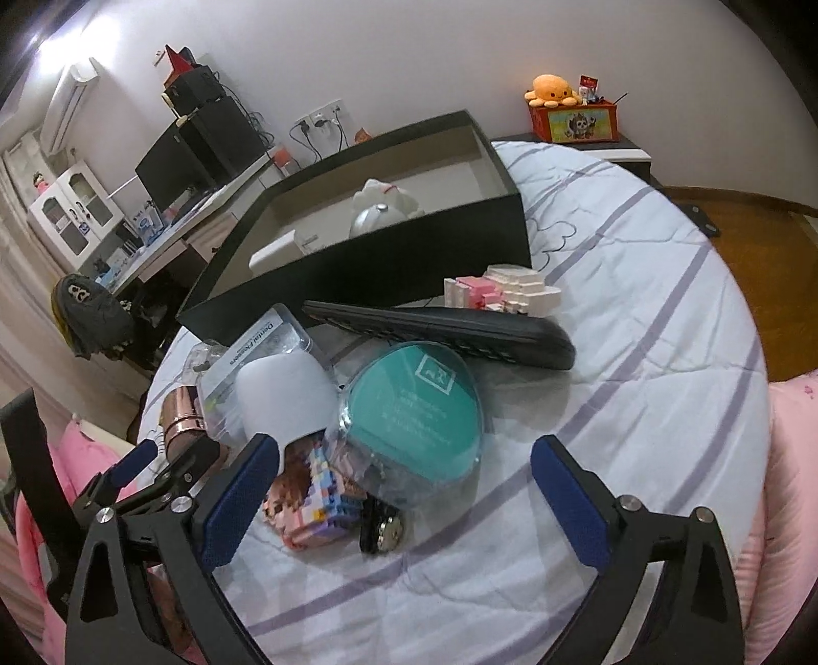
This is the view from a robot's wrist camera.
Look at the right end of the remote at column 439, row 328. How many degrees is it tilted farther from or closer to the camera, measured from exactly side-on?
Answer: Closer by 34°
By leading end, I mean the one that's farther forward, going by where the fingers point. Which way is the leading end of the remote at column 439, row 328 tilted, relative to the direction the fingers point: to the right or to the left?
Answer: Left
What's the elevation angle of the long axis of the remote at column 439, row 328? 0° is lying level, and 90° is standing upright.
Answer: 2°
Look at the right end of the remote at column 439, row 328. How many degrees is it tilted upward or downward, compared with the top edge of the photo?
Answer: Down by 7°
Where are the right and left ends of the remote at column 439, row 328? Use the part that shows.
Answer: column 576, row 347 and column 302, row 312
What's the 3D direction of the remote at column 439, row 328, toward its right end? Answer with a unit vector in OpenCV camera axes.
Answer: (0.83, 0.11, -0.54)
